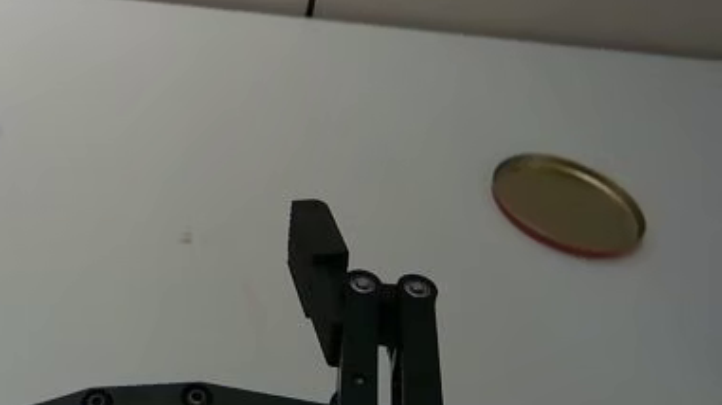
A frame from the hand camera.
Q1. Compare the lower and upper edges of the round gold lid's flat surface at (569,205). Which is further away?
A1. upper

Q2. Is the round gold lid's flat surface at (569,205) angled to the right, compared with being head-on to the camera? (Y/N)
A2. Y

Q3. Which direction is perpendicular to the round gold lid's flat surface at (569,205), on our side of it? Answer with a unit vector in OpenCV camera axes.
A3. (0.21, -0.64, -0.74)

